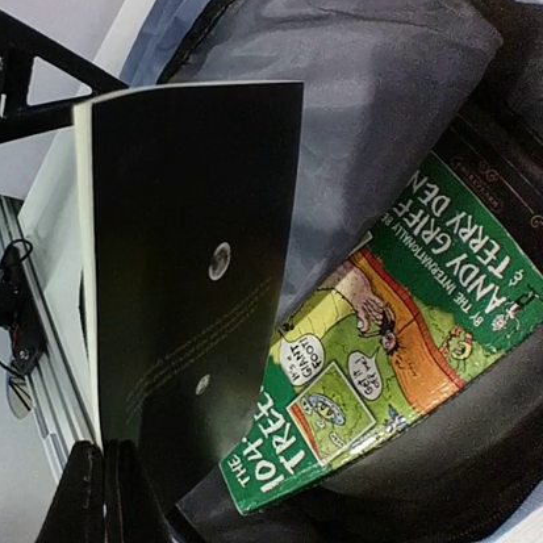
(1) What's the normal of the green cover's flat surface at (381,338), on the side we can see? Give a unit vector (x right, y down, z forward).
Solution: (-0.63, -0.12, -0.77)
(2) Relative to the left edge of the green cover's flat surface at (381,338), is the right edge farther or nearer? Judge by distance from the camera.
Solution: Nearer
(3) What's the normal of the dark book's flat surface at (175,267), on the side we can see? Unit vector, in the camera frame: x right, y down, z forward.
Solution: (0.90, 0.30, -0.32)
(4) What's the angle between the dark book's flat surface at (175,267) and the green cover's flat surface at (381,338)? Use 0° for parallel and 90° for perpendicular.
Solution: 69°
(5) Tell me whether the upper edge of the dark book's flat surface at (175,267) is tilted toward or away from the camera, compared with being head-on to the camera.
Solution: Toward the camera
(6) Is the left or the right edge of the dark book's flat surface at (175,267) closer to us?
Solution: The left edge
